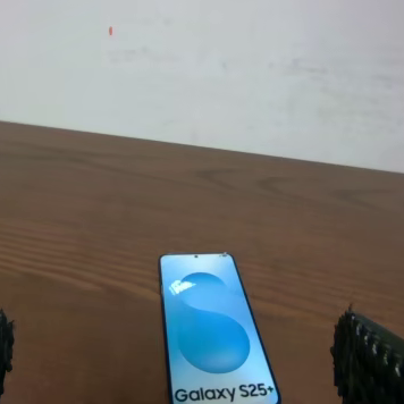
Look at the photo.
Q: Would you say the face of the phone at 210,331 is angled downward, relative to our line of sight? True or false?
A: False.
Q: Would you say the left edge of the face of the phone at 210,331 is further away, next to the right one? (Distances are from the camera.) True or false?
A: False.
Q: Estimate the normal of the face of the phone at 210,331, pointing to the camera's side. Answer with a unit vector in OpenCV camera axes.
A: x=0.10, y=-0.85, z=-0.52
